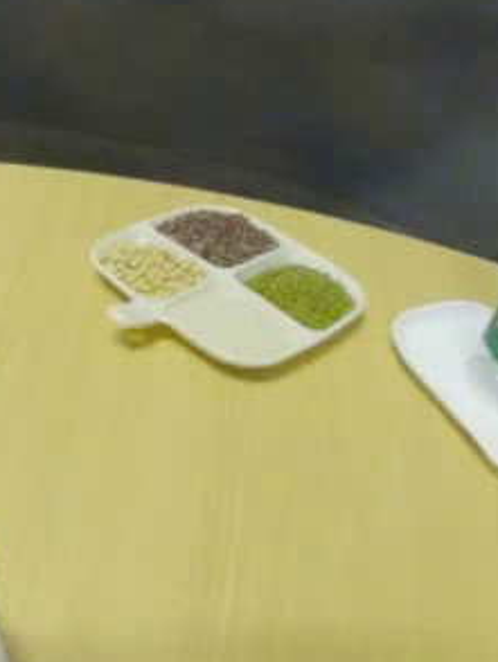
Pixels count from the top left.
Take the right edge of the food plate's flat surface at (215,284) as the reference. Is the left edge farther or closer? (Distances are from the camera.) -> Closer.
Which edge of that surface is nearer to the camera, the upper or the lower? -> Lower.
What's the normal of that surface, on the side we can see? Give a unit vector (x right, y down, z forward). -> (0.20, -0.75, -0.62)
